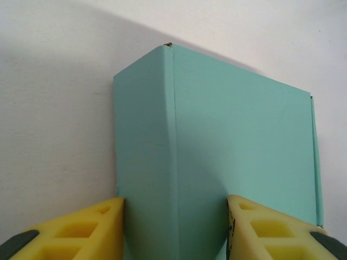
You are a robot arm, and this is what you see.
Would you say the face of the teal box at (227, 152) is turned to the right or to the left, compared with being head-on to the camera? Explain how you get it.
Normal (right, down, forward): x=0.63, y=-0.09, z=-0.77
Result: Right.
